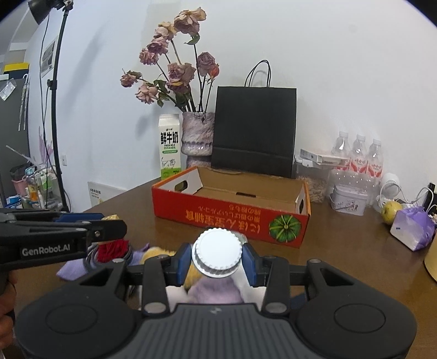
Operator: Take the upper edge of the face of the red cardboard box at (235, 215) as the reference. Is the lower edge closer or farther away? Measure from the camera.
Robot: farther away
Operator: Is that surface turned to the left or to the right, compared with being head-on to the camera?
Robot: to the left
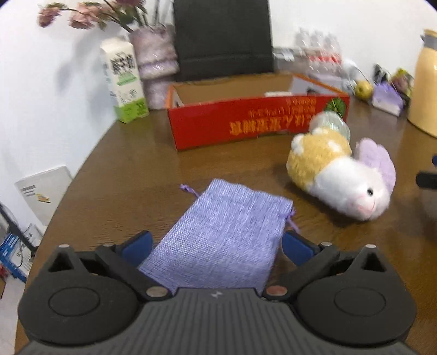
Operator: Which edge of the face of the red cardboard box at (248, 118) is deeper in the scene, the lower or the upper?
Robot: the lower edge
